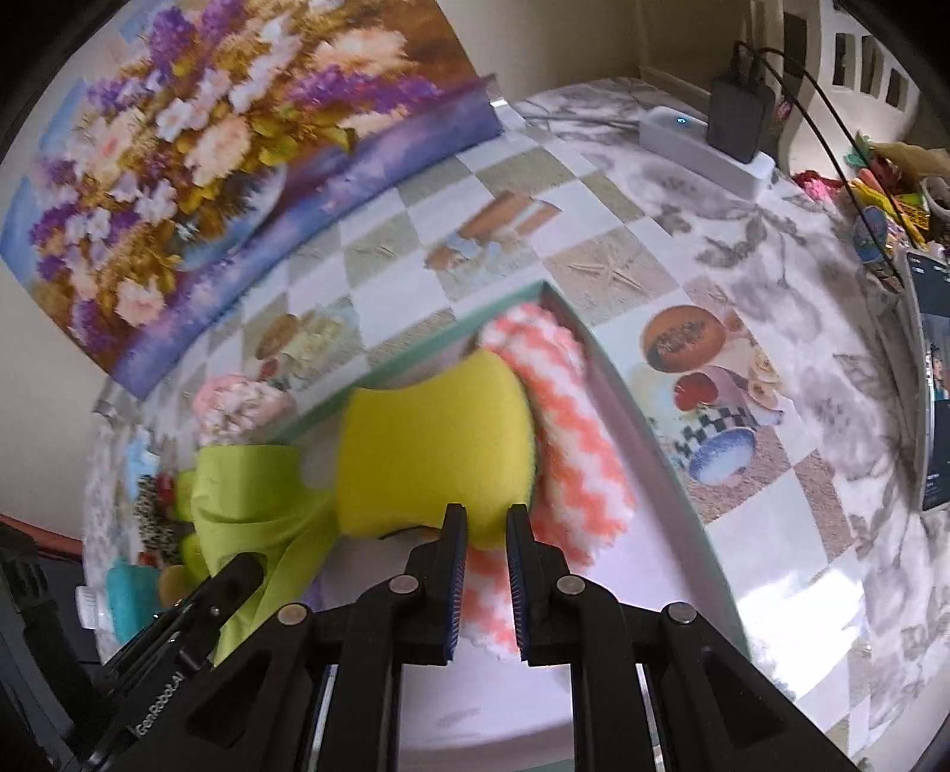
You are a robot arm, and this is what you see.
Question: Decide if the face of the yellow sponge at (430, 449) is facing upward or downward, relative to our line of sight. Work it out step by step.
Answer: Normal (right, down, forward): (-0.47, -0.30, -0.83)
Result: up

